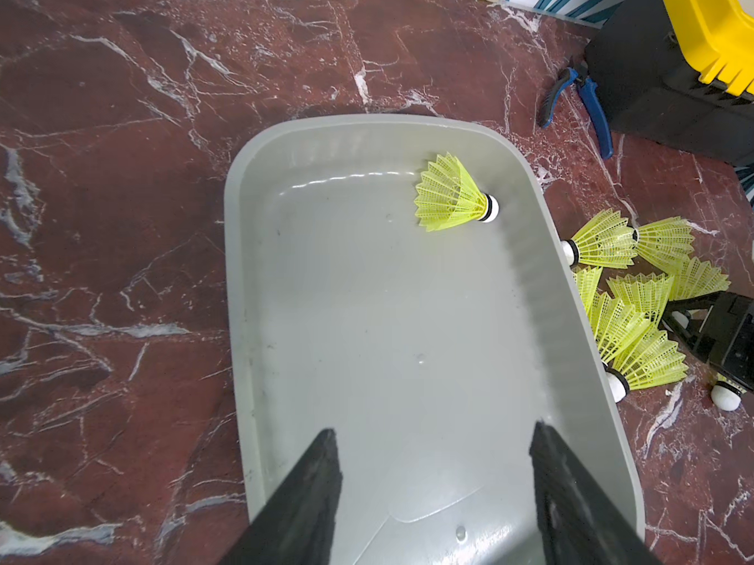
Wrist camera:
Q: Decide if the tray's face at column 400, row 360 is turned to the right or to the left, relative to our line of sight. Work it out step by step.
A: Normal (right, down, forward): x=0.25, y=-0.23, z=-0.94
Result: right
